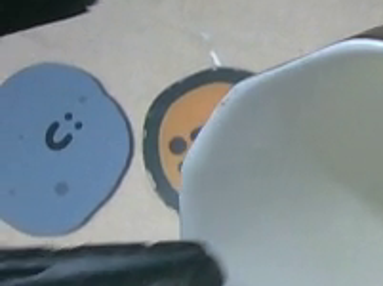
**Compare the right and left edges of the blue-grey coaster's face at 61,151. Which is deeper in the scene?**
Left

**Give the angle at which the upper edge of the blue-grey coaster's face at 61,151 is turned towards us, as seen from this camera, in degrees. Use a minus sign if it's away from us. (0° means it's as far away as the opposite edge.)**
-6

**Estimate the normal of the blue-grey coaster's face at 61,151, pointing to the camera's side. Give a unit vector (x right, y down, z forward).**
[-0.51, -0.09, -0.85]

